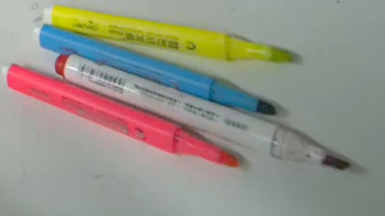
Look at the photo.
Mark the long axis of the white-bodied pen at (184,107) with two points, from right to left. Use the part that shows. (349,167) and (56,62)
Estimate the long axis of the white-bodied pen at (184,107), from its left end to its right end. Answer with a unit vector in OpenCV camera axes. (0.95, 0.28, -0.16)
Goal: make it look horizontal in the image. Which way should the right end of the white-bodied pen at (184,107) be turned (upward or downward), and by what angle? Turn it up by 20 degrees
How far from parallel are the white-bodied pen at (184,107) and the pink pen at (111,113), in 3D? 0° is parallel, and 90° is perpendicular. 3 degrees
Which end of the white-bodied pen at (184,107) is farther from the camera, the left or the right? Left
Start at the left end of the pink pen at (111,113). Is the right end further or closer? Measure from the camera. Closer
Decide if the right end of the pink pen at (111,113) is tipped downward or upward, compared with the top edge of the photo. Down
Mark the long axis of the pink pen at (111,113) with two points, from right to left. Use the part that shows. (239,164) and (6,72)
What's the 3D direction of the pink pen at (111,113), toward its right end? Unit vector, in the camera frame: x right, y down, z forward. (0.94, 0.28, -0.21)
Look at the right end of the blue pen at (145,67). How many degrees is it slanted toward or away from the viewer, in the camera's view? Toward by 16 degrees
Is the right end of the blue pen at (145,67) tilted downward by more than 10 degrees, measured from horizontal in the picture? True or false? True
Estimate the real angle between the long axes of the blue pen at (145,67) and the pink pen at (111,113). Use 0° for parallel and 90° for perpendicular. 1 degree
